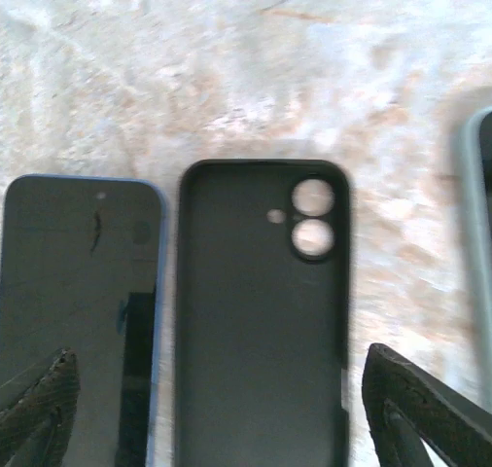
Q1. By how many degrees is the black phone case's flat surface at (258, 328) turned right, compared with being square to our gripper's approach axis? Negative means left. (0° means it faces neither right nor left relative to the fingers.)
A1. 0

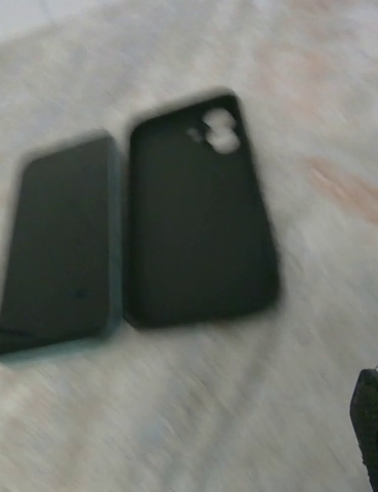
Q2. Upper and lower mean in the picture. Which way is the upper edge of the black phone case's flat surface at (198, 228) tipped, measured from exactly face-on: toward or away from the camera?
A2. away

